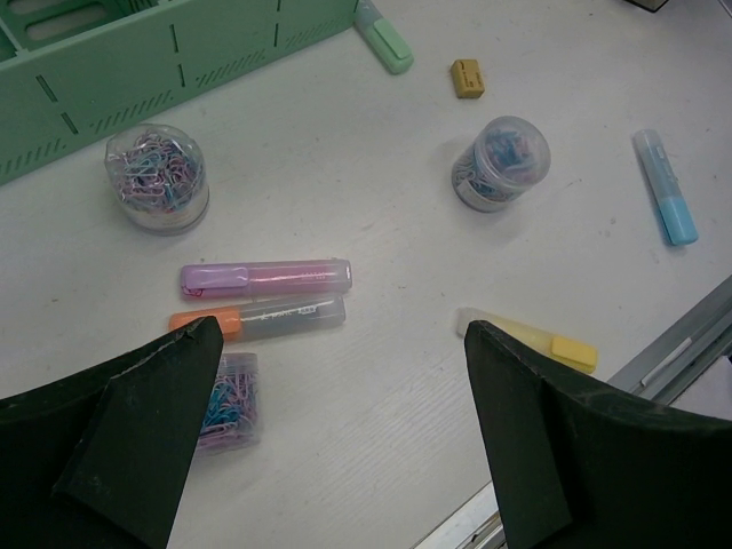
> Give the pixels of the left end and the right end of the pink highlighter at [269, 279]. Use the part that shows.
[181, 282] and [351, 276]
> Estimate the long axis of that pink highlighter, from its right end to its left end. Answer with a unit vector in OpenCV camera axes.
x=-0.95, y=0.04, z=-0.32
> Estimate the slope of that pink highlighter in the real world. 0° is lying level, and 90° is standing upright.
3 deg
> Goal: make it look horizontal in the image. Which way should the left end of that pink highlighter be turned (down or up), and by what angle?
turn it up by 2 deg
